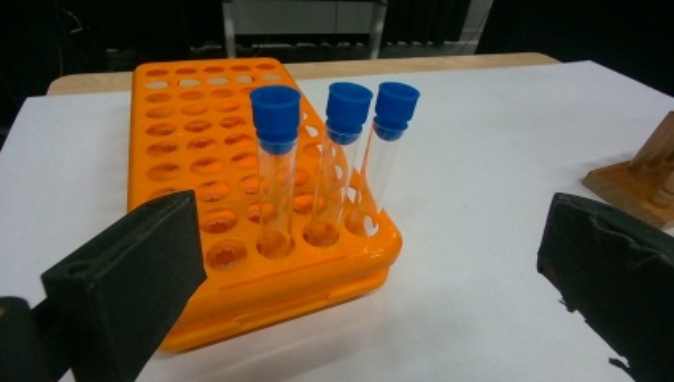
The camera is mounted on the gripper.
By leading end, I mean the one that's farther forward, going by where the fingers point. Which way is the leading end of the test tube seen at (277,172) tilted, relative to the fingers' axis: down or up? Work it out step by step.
Ends: lower (275,257); upper (279,86)
Axis, upper to lower (right, down, forward): (-0.14, 0.70, 0.70)
Fingers: (0.00, -0.30, 0.95)
Result: Down

